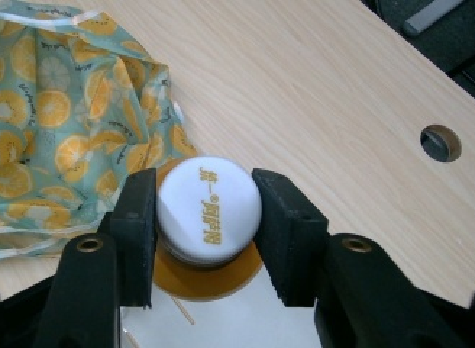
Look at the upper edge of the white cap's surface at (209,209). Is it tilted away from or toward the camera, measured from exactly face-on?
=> Away
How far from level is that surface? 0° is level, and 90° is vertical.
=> 4 degrees
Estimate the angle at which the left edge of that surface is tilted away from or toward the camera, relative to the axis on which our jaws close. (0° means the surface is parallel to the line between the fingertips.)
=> Toward by 2 degrees
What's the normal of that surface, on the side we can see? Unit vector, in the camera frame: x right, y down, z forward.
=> (0.21, -0.35, -0.91)
